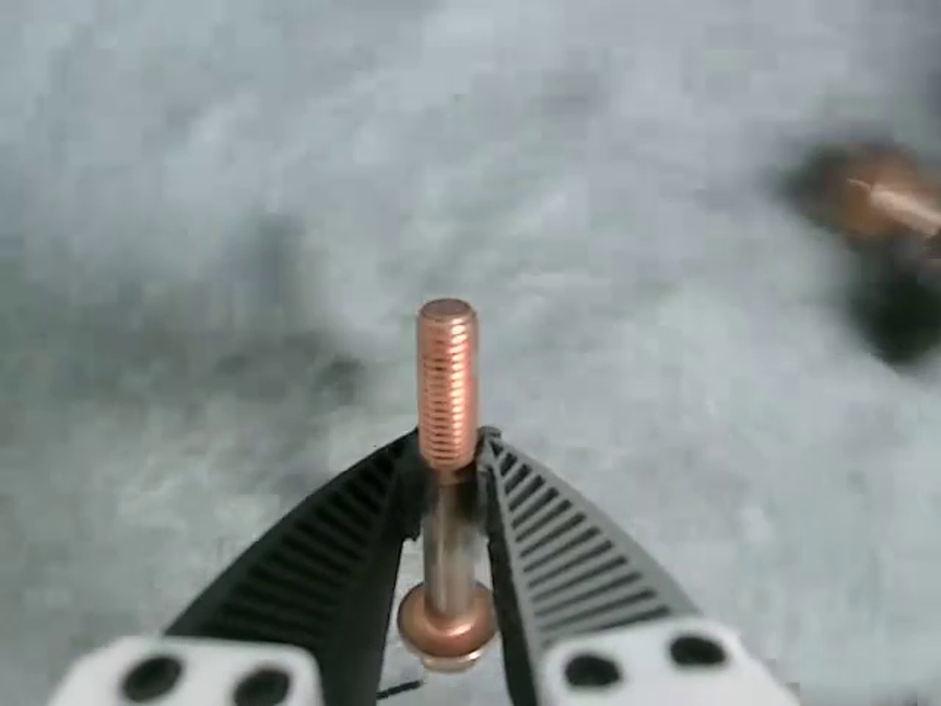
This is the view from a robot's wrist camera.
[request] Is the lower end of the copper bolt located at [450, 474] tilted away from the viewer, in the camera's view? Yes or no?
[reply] Yes.
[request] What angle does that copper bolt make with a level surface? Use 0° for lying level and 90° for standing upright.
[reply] 10 deg.
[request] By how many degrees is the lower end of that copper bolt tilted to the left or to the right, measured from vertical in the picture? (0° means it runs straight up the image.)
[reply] Right by 1 deg.
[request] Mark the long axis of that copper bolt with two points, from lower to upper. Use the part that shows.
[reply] [454, 670] and [445, 299]
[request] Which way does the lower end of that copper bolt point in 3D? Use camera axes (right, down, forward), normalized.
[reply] x=0.01, y=0.95, z=0.32
